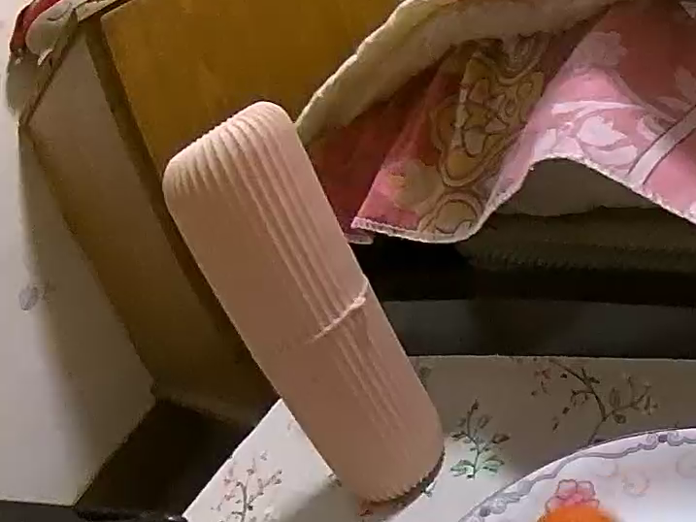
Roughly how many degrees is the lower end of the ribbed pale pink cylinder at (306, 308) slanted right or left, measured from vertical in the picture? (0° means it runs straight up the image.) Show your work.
Ends: lower (410, 490); upper (221, 122)
Result: 27 degrees right
